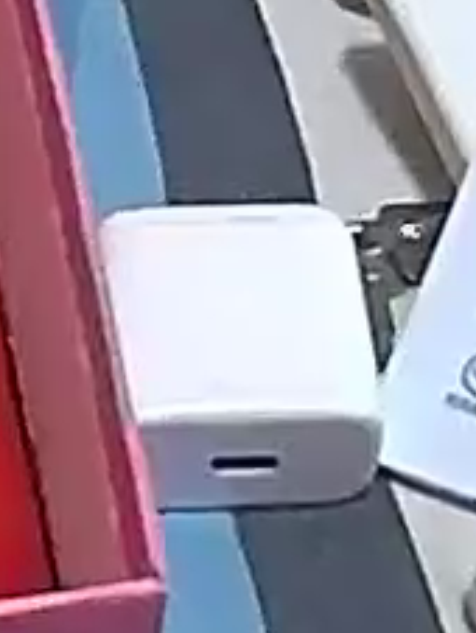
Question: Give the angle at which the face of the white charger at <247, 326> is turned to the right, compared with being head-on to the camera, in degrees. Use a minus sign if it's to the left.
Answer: 5

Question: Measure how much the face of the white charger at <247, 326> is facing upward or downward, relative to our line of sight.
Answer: 43° up

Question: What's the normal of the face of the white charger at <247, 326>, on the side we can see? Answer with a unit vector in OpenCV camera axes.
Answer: [0.06, -0.68, -0.73]

